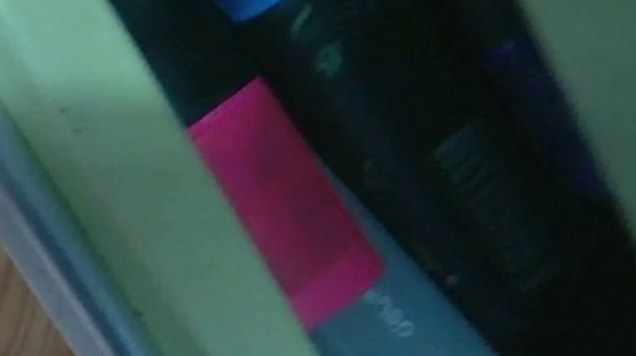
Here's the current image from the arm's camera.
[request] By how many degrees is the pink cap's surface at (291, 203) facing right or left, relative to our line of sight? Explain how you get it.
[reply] Normal (right, down, forward): x=0.52, y=-0.19, z=-0.83
Result: right by 31 degrees
